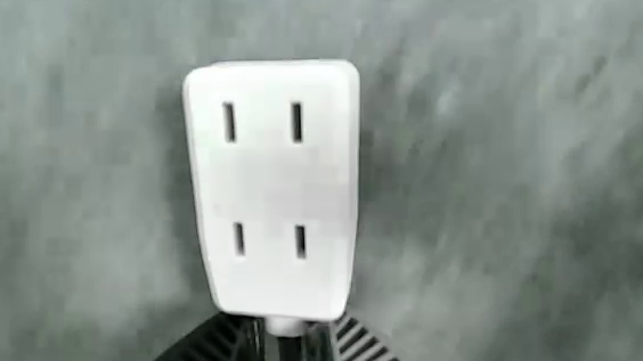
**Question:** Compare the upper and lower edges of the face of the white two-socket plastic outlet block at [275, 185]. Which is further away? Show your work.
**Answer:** Normal (right, down, forward): (-0.14, 0.30, -0.94)
Result: lower

